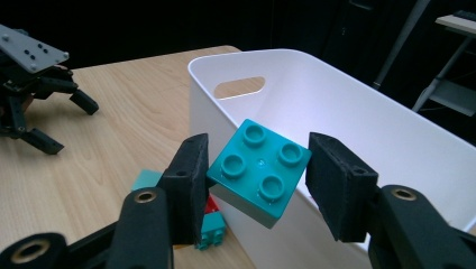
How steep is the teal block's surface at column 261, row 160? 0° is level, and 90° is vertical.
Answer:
25 deg
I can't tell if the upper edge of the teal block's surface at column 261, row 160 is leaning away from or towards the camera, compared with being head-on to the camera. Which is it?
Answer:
away from the camera
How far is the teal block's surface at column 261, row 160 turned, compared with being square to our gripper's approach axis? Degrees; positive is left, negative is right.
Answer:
-4
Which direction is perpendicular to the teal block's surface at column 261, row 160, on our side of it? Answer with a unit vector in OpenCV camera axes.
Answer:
[0.06, -0.44, -0.90]
